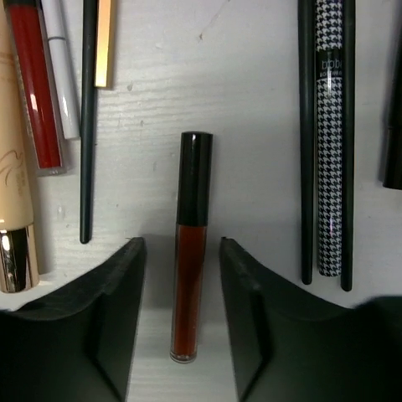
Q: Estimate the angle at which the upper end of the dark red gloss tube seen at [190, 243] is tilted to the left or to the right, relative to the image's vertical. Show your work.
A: Ends: upper [198, 131]; lower [182, 363]
Result: 4° to the right
